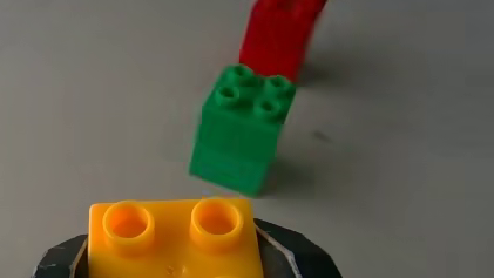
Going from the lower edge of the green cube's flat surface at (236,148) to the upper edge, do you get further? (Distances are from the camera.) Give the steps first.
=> Normal (right, down, forward): [-0.18, 0.47, -0.86]
Result: No
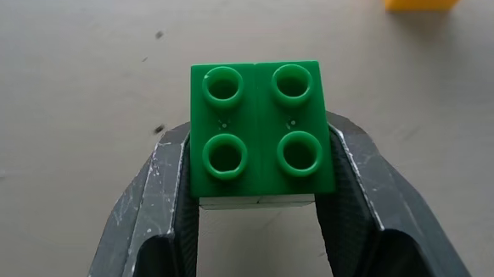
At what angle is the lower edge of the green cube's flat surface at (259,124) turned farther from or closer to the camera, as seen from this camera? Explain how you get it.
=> Normal (right, down, forward): [0.01, -0.20, -0.98]
Result: Closer by 14 degrees
